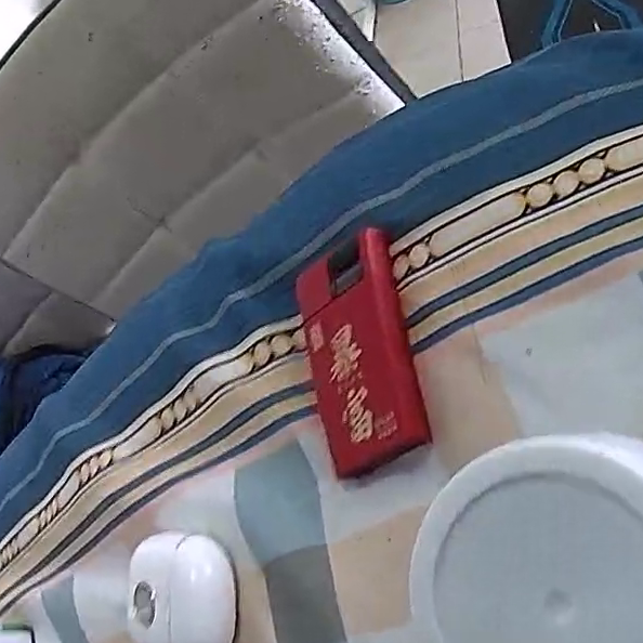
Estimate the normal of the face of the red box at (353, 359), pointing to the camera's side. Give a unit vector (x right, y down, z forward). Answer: [-0.74, -0.15, -0.65]
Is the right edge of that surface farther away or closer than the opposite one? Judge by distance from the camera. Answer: Closer
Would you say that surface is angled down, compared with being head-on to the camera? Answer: No
